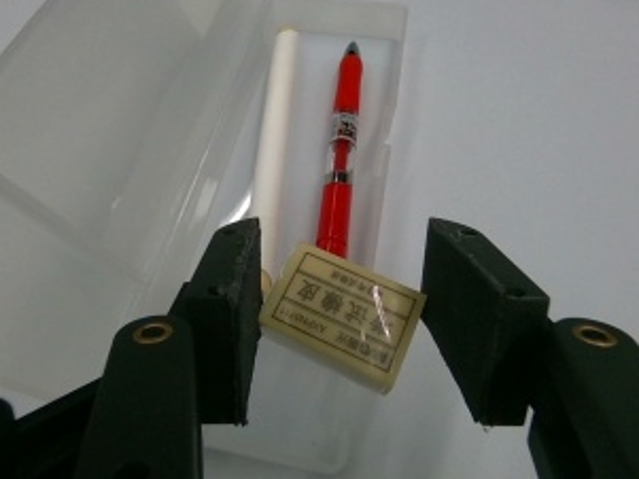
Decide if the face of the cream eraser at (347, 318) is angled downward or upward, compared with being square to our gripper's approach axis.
up
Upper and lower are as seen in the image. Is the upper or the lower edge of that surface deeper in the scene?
upper
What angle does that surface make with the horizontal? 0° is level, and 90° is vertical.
9°
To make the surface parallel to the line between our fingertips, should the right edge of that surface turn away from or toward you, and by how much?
0°
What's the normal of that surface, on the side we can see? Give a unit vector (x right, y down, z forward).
[0.03, -0.36, -0.93]
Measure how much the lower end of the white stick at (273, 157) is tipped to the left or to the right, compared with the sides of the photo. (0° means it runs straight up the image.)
left by 6°
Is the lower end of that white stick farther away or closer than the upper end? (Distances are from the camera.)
closer
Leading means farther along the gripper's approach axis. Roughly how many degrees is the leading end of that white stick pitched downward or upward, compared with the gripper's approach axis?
up by 41°
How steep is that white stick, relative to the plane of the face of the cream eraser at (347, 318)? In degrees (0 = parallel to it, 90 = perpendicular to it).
9°
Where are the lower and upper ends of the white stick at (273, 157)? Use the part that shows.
(261, 277) and (286, 29)
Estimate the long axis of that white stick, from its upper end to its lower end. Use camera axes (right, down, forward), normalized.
[-0.02, 0.87, -0.50]
